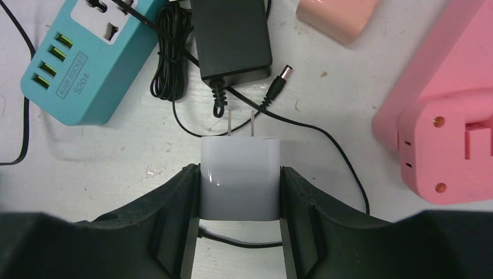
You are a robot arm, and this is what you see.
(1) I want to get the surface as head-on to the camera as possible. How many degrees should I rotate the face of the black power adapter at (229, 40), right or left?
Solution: Turn it right by 6 degrees.
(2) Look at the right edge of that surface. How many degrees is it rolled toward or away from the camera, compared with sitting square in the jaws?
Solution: Toward the camera by 3 degrees.
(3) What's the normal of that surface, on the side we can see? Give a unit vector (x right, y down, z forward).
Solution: x=-0.04, y=0.03, z=-1.00
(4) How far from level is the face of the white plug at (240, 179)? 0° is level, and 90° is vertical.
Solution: 9 degrees.
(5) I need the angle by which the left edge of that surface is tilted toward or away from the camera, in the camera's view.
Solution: Away from the camera by 2 degrees.
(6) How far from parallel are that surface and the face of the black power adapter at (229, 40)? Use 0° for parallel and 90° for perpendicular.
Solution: 5 degrees.
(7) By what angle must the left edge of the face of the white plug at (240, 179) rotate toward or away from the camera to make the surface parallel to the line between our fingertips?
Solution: Turn it toward the camera by 2 degrees.
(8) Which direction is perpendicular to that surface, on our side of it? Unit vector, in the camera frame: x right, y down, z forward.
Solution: x=-0.02, y=-0.05, z=-1.00
